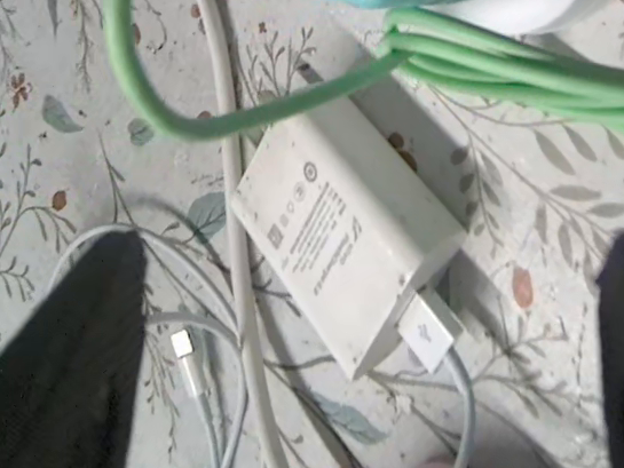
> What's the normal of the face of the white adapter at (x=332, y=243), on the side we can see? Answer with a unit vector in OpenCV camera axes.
x=-0.65, y=0.24, z=-0.72
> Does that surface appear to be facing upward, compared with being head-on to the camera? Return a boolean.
False
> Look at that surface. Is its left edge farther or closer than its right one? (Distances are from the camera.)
Farther
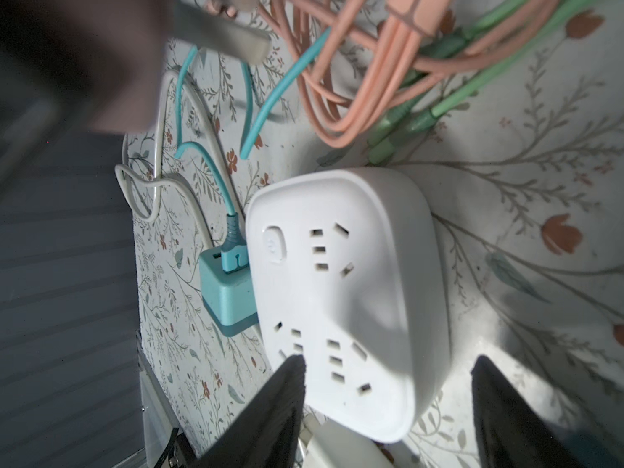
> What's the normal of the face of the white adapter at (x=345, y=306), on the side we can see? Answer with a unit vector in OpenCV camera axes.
x=-0.78, y=0.18, z=-0.60
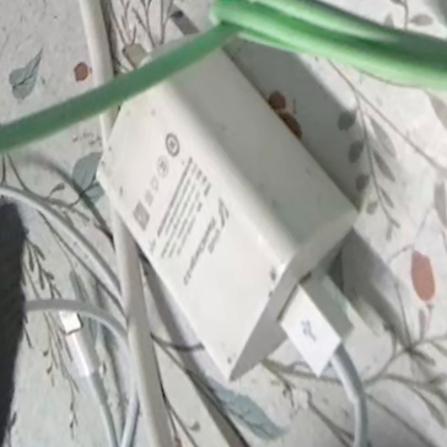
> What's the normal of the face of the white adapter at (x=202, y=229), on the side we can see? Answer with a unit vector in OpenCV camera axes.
x=-0.70, y=0.32, z=-0.64
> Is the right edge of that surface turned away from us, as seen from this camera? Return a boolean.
False
